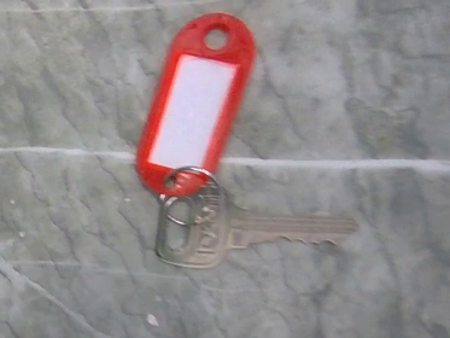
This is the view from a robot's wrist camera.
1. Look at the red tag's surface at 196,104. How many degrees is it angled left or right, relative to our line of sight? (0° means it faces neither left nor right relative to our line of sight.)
10° right
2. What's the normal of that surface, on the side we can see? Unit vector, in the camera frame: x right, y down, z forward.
[0.22, -0.05, -0.98]
